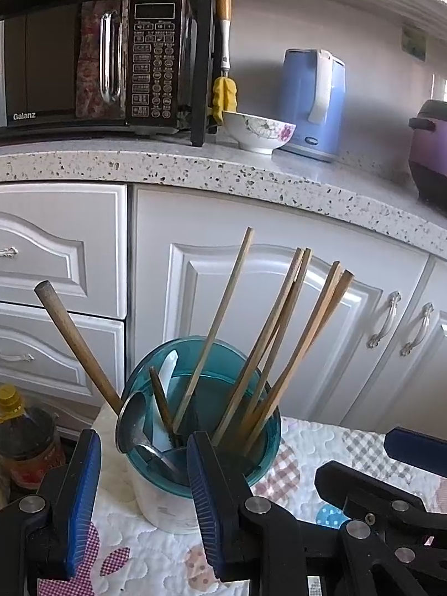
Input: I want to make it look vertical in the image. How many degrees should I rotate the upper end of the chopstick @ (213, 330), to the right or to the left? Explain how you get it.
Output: Ends: upper (251, 227); lower (172, 431)
Result: turn it 21° left
